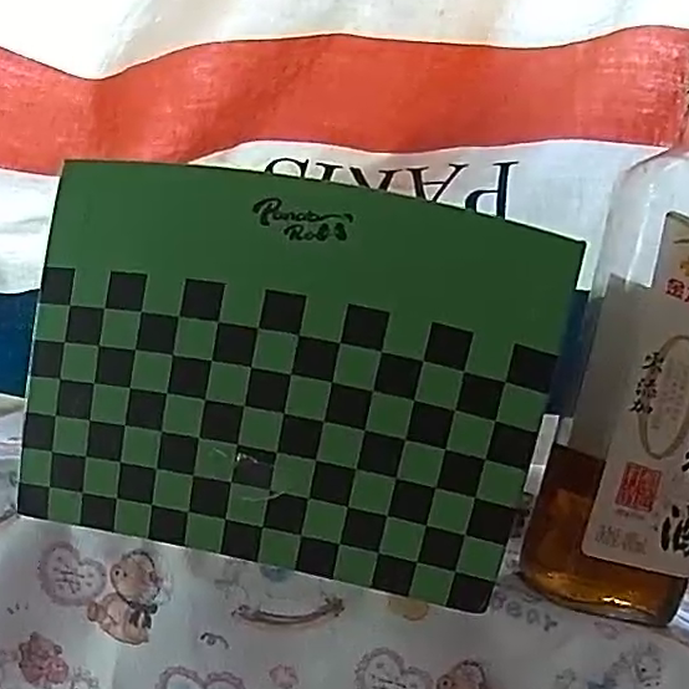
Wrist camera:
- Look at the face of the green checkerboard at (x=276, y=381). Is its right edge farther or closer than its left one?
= closer
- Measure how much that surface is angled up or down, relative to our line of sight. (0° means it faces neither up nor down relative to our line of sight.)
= down by 4 degrees
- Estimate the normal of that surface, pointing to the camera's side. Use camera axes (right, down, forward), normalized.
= (-0.09, 0.02, -1.00)
